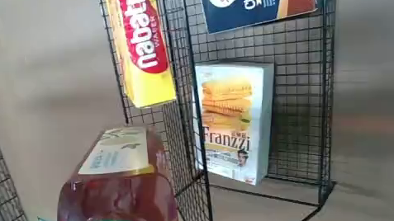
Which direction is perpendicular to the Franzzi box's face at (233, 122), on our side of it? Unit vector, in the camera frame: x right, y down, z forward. (-0.50, 0.27, -0.82)
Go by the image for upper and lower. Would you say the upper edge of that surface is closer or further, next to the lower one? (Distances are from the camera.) closer
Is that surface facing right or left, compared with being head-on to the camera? left
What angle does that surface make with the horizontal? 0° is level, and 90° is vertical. 2 degrees
